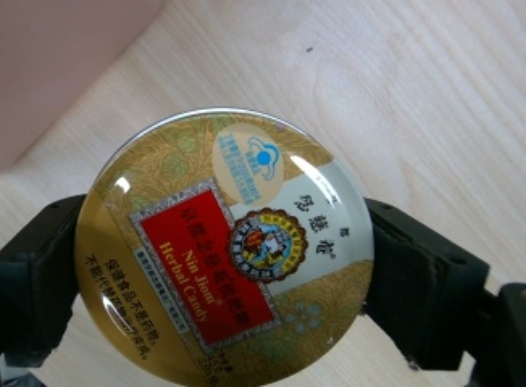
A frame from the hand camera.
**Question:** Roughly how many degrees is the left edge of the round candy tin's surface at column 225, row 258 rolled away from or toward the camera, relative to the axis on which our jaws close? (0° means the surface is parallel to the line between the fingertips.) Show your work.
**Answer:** Normal (right, down, forward): x=0.18, y=0.19, z=-0.97
Line between the fingertips: x=0.97, y=0.01, z=0.23
Result: away by 3 degrees

